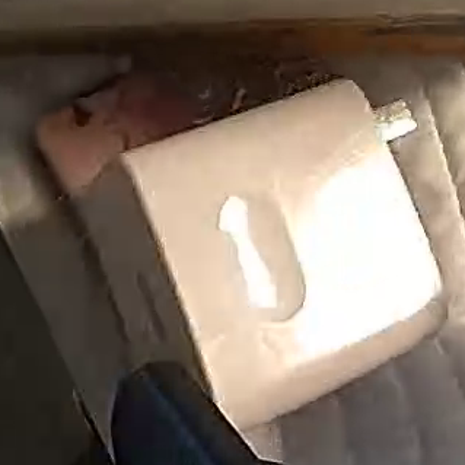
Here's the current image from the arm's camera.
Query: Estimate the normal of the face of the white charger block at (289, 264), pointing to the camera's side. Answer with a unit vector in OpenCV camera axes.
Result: (0.42, -0.28, -0.86)
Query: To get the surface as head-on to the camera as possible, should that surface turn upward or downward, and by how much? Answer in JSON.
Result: {"turn": "down", "degrees": 16}
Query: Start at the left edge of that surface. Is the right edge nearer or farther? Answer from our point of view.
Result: Farther.
